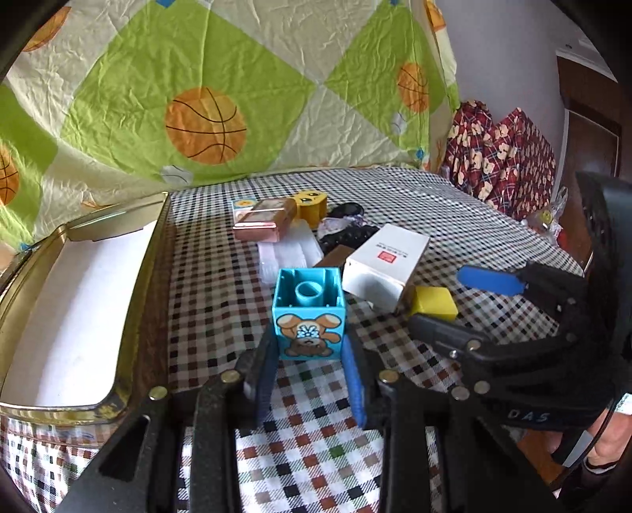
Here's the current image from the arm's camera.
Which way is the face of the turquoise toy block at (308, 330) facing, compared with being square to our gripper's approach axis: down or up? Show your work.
Normal (right, down, forward): [0.03, 0.47, -0.88]
Fingers: [-0.04, -0.21, 0.98]
Result: down
